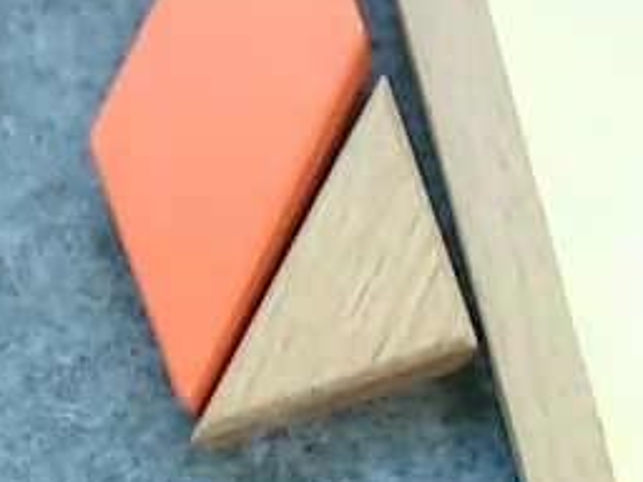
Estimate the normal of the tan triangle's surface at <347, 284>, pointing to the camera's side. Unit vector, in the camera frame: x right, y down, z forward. (-0.14, -0.42, -0.89)
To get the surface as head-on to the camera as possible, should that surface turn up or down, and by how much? turn it 23 degrees down
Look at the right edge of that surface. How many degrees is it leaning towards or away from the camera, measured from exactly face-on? 8 degrees towards
